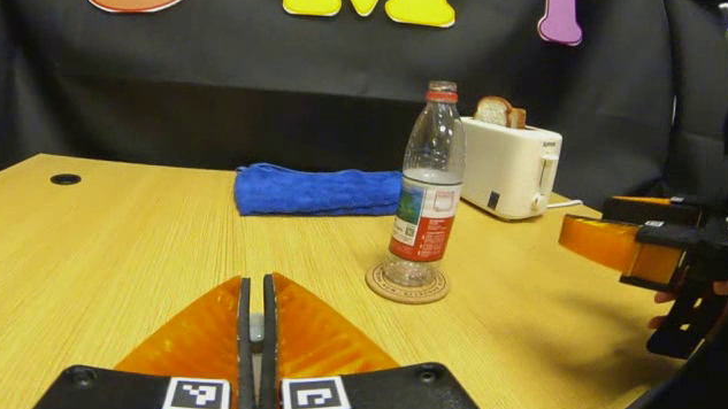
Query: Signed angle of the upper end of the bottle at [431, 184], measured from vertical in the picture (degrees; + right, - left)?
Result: 8
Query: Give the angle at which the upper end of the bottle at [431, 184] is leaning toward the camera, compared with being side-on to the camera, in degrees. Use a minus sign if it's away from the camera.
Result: 9
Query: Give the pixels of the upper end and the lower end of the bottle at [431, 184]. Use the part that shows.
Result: [439, 81] and [410, 287]
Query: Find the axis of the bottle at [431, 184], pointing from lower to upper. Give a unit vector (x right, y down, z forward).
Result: x=0.11, y=-0.97, z=-0.22
